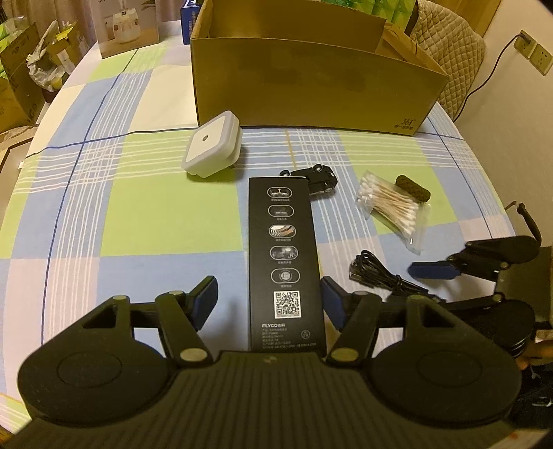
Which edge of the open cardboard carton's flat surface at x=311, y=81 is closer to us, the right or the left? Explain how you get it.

Normal (right, down, forward): (0.13, 0.91, -0.40)
Result: The left edge.

